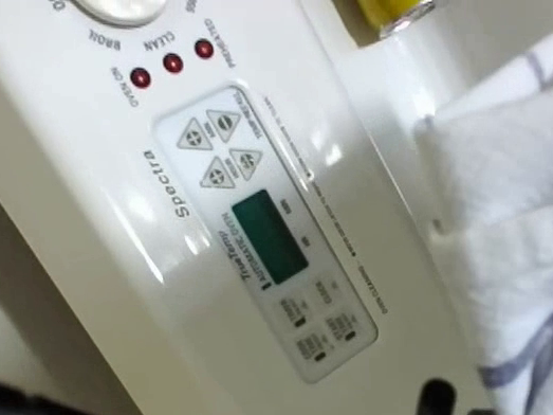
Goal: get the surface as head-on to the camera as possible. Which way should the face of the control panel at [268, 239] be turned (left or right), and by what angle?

Turn it 24 degrees left

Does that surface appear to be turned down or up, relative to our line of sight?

Up

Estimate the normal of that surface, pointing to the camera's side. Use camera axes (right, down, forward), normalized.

(0.40, -0.21, -0.89)

